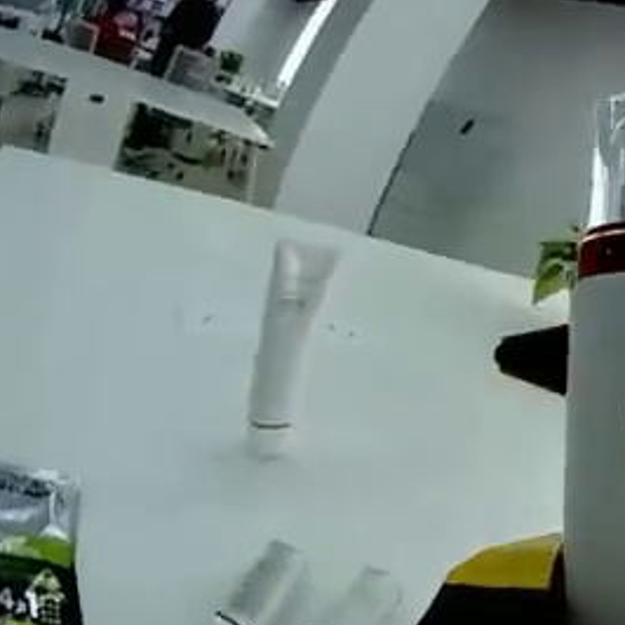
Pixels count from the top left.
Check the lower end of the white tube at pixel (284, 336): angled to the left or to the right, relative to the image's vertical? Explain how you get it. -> Ends: lower (266, 434); upper (310, 239)
Result: to the left
